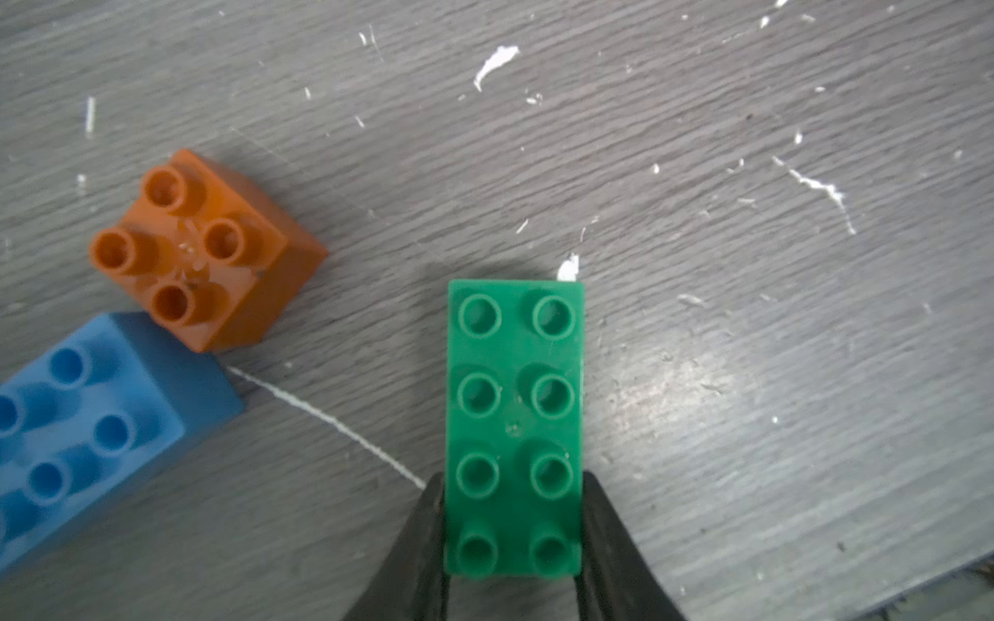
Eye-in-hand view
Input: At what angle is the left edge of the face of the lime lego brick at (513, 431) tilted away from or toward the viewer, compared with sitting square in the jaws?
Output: 0°
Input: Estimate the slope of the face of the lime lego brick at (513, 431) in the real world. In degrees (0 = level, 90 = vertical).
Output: 2°
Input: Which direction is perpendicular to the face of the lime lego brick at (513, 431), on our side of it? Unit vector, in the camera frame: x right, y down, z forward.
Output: x=-0.02, y=0.03, z=-1.00
